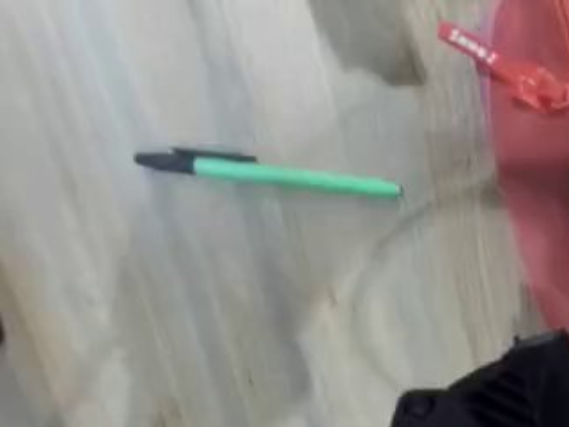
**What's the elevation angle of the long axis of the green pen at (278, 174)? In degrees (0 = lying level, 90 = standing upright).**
0°.

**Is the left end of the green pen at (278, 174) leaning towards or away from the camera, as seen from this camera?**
Away from the camera.

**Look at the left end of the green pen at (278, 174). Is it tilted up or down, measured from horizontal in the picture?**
Up.

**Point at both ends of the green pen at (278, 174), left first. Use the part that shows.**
(135, 154) and (401, 192)

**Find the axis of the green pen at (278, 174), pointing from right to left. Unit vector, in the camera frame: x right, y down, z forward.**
(-0.93, -0.11, 0.35)

